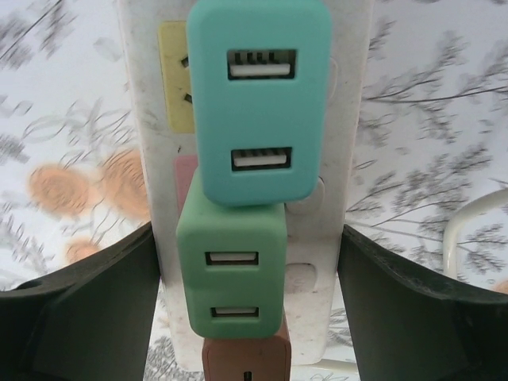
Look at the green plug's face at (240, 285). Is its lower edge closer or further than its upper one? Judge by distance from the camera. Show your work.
Normal (right, down, forward): x=0.01, y=0.41, z=-0.91
Result: Further
